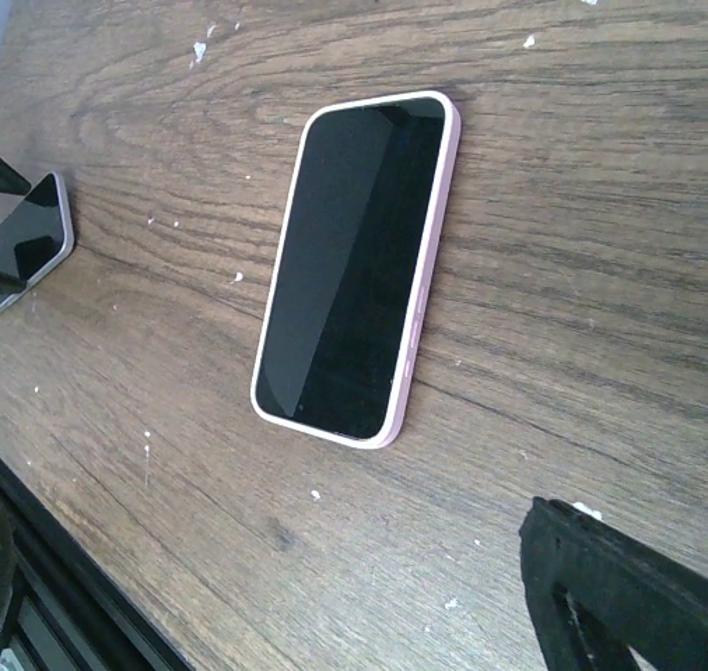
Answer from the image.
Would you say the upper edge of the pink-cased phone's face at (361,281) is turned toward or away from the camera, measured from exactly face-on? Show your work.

Normal (right, down, forward): (-0.50, -0.15, -0.85)
Result: Away

